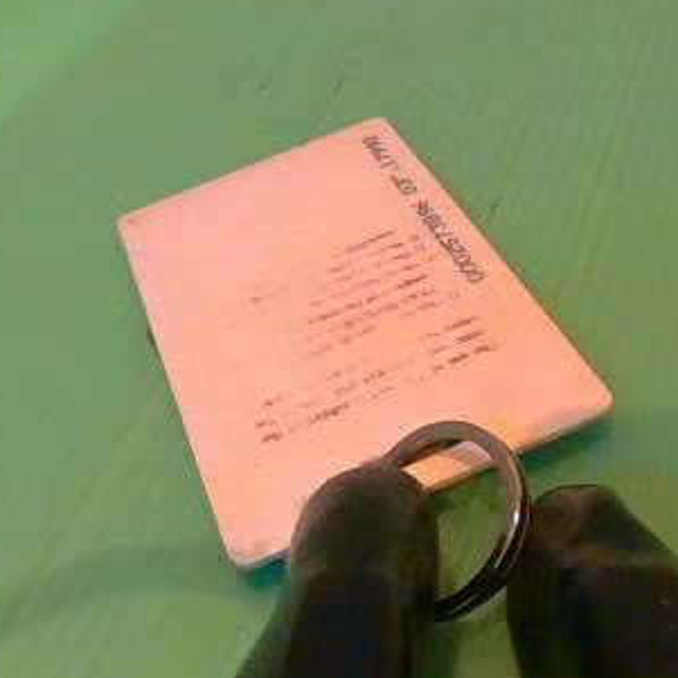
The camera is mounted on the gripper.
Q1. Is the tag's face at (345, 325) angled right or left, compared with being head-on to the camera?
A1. Left.

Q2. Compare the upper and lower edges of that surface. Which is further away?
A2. The upper edge.

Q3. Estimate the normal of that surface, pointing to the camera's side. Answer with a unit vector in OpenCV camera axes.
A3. (-0.23, -0.70, -0.68)

